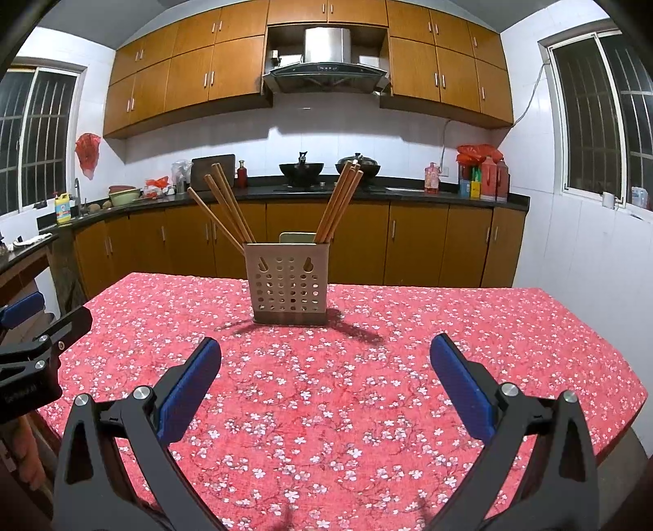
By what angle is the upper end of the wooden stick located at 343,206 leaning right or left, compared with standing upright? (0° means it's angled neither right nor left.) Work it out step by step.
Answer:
Ends: upper 360,170; lower 326,243
Axis, lower to upper (right, down, forward): x=0.35, y=-0.70, z=-0.63
Up: x=0.02, y=-0.94, z=-0.35
Result: 22° right
